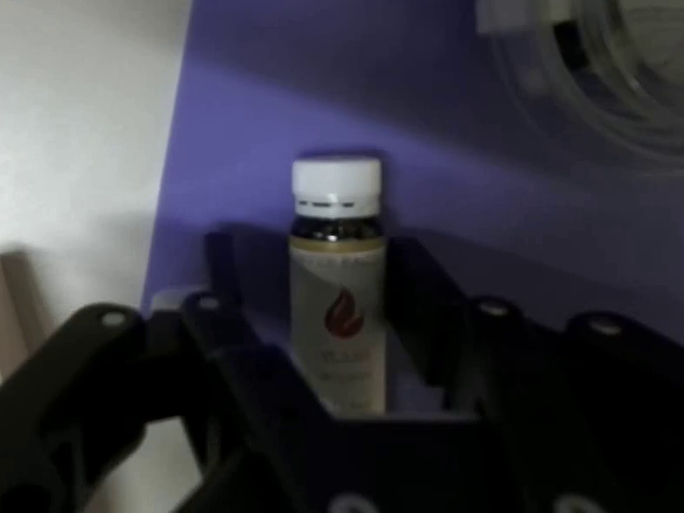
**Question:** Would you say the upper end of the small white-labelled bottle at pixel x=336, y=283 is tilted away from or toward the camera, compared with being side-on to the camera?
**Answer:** Toward.

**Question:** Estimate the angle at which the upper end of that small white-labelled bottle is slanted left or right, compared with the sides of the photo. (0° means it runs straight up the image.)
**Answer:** 3° left.

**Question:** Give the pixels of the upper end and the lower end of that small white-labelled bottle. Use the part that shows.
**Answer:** x=331, y=156 and x=342, y=417

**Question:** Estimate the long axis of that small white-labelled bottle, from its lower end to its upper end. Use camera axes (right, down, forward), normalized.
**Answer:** (-0.03, -0.99, -0.14)

